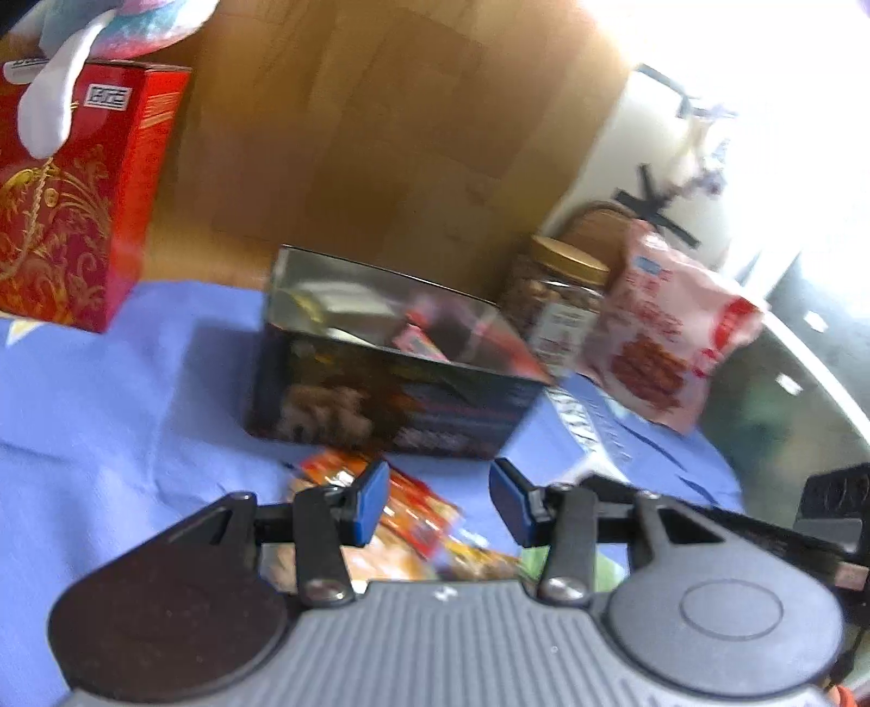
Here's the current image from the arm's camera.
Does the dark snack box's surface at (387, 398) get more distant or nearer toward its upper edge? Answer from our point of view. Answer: Nearer
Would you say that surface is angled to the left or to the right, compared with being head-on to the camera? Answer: To the right
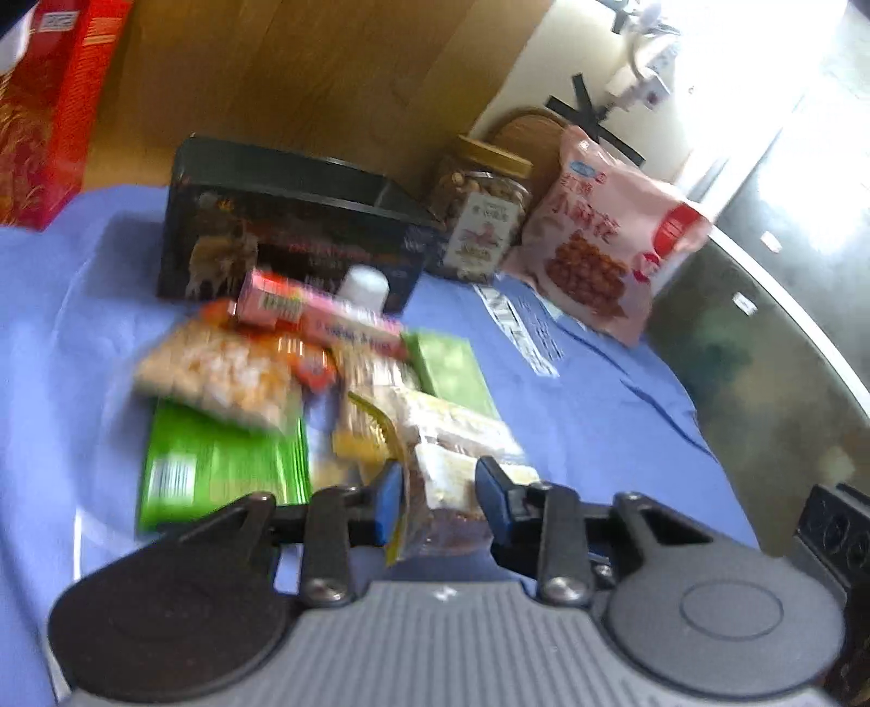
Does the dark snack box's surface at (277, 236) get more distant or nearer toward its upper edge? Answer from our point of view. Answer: Nearer
